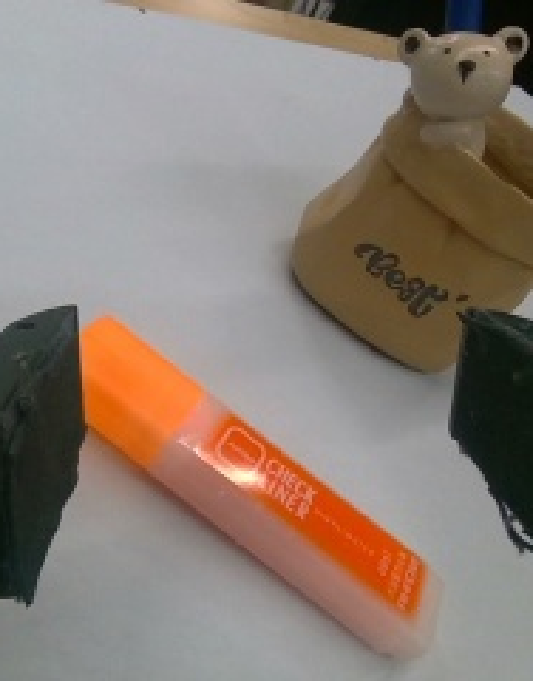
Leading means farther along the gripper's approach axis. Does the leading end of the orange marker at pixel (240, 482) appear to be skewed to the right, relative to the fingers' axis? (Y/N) N
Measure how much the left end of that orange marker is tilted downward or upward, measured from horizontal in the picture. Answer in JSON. {"direction": "up", "degrees": 39}
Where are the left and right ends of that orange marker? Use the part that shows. (72, 344) and (431, 638)
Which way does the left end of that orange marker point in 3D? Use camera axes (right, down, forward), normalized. (-0.78, -0.62, 0.01)
